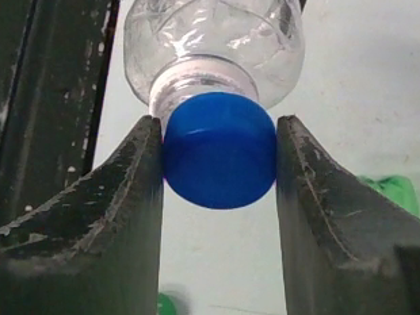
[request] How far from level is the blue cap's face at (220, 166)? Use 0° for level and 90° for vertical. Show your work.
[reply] Normal (right, down, forward): (0.01, 0.57, -0.82)
Up: (0.16, -0.17, -0.97)
Result: 46°
